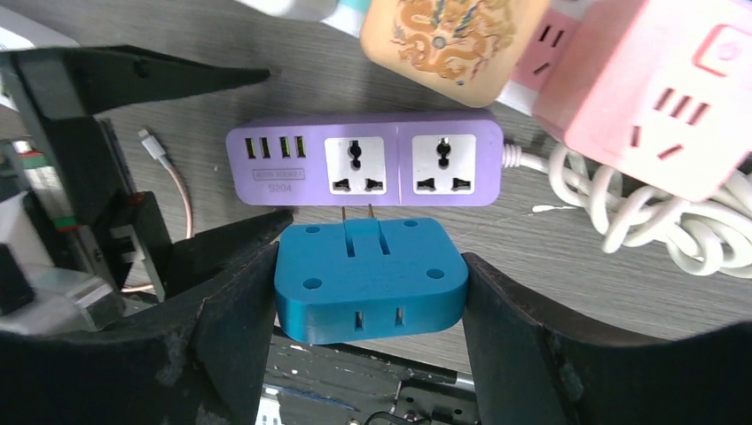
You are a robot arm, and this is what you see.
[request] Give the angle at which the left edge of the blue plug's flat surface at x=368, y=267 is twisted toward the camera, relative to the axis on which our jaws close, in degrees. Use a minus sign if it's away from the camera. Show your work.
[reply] Normal (right, down, forward): [0.01, -0.87, -0.49]
Line between the fingertips: [1.00, 0.01, 0.00]
Result: 1
